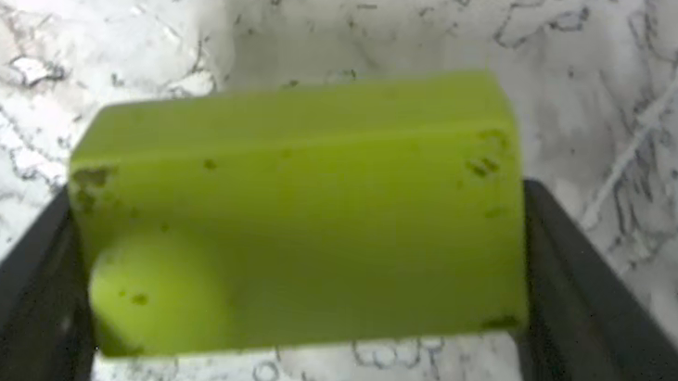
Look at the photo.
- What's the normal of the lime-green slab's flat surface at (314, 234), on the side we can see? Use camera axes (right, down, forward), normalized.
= [0.02, 0.54, -0.84]
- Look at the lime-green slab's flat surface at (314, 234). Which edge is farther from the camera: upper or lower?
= lower
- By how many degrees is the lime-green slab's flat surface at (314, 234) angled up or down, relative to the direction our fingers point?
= up by 20°
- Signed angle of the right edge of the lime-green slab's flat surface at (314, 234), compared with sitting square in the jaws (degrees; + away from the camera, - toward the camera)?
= -2
